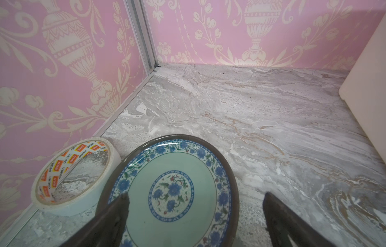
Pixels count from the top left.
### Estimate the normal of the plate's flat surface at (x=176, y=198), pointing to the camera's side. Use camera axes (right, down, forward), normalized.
[-0.10, -0.69, -0.71]

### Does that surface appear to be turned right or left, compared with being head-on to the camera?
left

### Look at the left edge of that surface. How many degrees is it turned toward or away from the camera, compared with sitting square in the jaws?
5° away from the camera

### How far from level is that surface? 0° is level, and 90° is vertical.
1°

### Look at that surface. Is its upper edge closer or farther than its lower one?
farther

